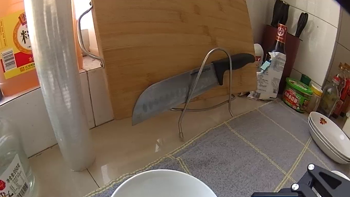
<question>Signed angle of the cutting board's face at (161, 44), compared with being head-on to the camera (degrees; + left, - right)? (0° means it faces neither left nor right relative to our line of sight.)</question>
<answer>-34</answer>
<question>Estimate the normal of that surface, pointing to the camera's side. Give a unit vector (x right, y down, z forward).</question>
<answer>(0.60, 0.06, -0.80)</answer>
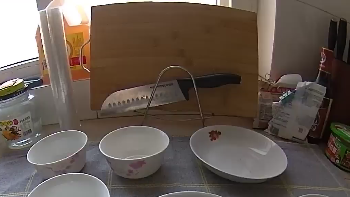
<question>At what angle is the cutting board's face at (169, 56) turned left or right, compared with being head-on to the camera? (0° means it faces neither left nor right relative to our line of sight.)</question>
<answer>1° right.</answer>
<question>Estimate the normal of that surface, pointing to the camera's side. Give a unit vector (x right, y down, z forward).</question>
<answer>(0.03, -0.05, -1.00)</answer>
